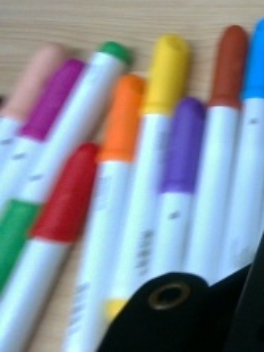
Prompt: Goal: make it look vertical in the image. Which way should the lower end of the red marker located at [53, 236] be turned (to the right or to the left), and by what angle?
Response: Turn it right by 23°

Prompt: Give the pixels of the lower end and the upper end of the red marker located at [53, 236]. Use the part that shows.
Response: [4, 351] and [90, 143]

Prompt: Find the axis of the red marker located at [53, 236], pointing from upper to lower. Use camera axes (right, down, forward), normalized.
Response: [-0.29, 0.95, -0.06]

